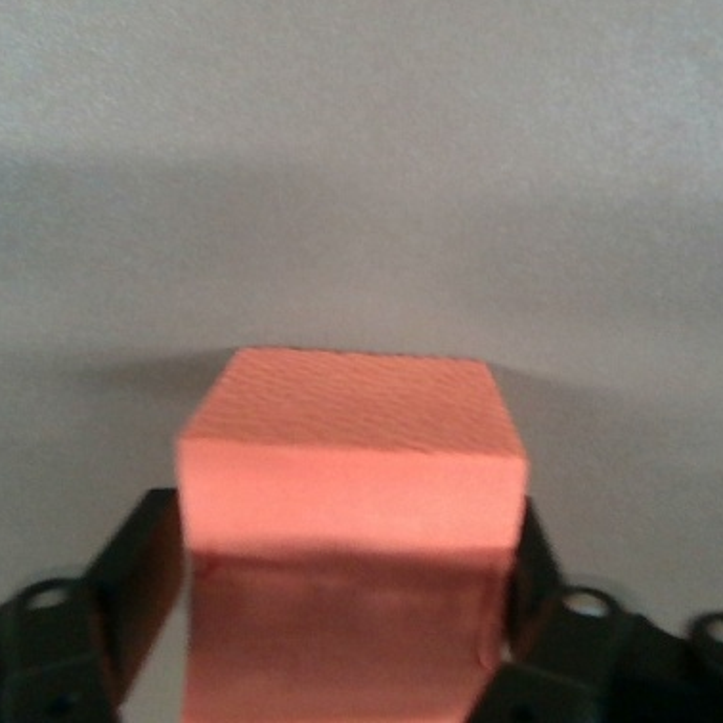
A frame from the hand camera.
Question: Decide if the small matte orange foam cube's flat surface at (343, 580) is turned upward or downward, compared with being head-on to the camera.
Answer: Downward.

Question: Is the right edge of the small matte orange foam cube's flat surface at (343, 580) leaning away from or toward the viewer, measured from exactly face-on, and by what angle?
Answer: Toward the viewer by 3 degrees.

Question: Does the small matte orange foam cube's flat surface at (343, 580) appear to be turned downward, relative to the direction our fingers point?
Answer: Yes.

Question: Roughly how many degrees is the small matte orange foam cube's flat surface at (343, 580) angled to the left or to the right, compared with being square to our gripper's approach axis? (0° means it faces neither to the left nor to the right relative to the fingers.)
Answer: 0 degrees.

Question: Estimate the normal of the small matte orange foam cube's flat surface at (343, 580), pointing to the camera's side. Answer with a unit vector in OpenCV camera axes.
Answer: [-0.02, 0.37, -0.93]

